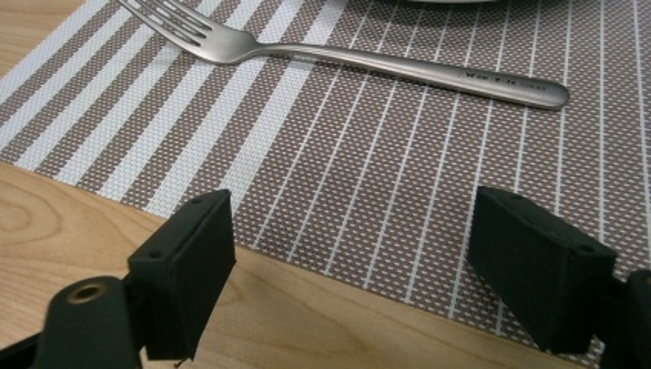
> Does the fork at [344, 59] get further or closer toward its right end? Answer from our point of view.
Closer
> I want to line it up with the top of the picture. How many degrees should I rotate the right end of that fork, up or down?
Turn it 9° up
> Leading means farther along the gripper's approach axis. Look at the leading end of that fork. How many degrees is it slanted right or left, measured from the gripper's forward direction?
72° left
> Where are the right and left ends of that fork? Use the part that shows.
[569, 95] and [118, 24]
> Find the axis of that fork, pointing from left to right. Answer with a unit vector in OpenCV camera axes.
x=0.94, y=0.24, z=-0.23
